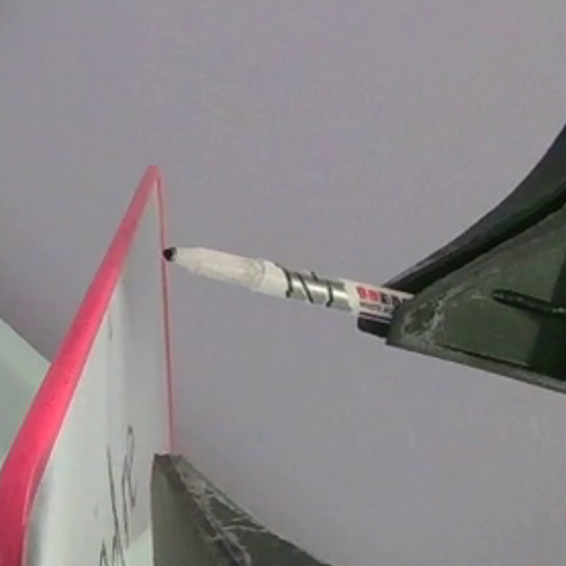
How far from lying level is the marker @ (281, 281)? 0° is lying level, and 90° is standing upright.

20 deg

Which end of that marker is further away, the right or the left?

the right end

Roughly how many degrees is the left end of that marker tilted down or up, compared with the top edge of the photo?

up by 13 deg

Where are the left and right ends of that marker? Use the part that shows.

(163, 253) and (406, 310)

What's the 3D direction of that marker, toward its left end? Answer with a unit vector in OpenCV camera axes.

[-0.85, -0.22, -0.48]

